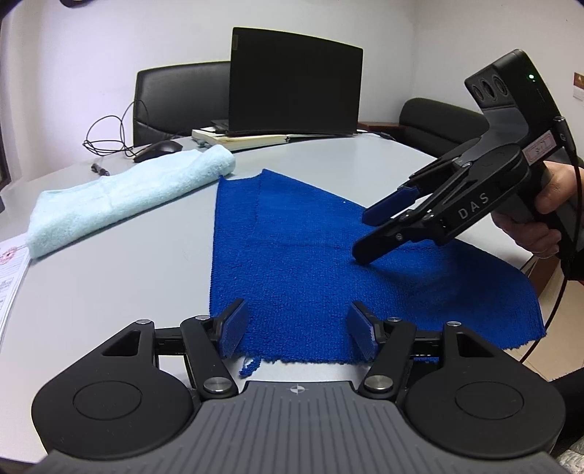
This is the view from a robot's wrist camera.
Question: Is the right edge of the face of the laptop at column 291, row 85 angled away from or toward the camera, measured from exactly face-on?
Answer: away

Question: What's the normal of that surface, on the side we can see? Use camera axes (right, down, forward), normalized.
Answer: (0.45, 0.45, -0.77)

